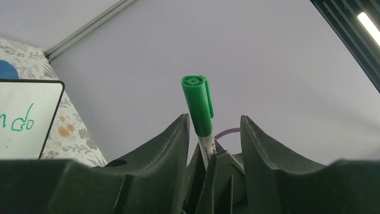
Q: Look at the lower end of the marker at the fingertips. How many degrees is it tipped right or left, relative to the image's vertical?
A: right by 11°
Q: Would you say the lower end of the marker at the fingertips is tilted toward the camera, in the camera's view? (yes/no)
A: no
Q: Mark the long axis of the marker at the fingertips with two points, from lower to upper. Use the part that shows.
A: column 211, row 168 and column 193, row 74
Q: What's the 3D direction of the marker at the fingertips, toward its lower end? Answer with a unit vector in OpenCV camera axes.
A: x=0.16, y=0.71, z=0.69
